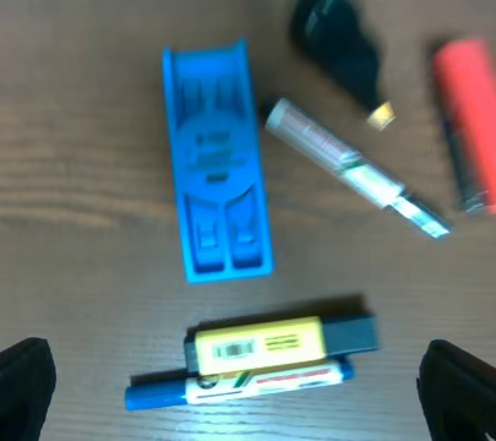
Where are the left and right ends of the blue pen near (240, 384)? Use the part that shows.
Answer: (125, 399) and (353, 369)
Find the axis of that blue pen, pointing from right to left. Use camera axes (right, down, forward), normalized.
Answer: (-0.99, 0.15, 0.02)
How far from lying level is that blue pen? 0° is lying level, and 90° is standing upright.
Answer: 1 degree.
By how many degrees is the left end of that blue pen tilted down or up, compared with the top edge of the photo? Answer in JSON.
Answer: {"direction": "down", "degrees": 8}
